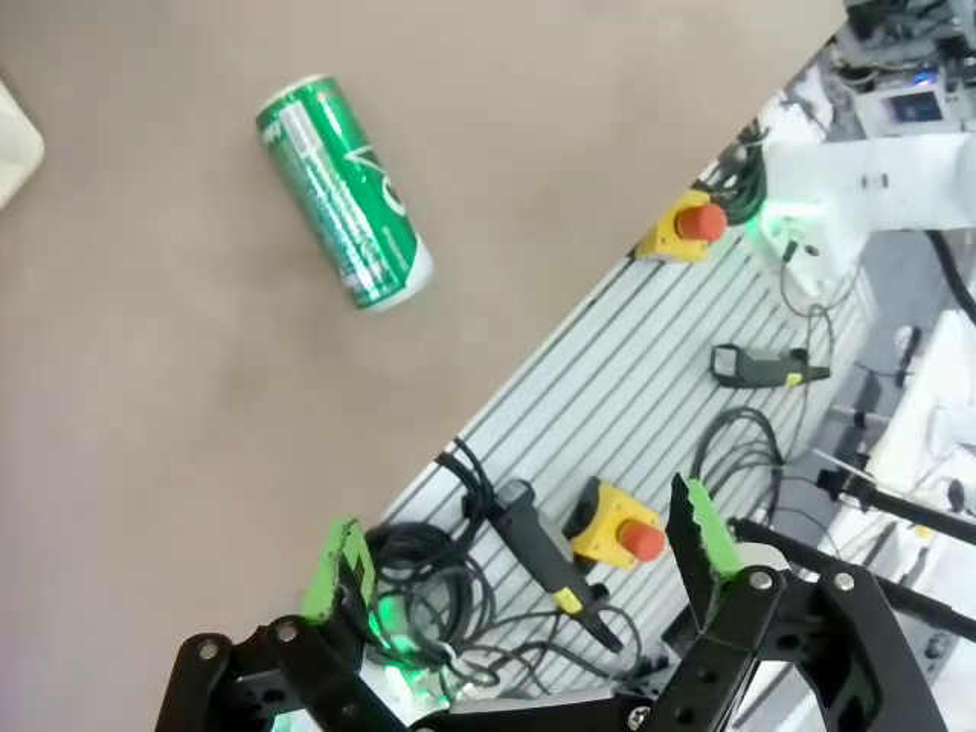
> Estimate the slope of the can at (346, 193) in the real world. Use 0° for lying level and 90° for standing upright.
0 degrees
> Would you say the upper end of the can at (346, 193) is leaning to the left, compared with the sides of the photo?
Yes
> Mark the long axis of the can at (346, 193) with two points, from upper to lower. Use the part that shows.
(291, 85) and (402, 302)
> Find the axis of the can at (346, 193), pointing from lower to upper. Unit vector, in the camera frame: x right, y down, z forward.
(-0.42, -0.85, -0.32)
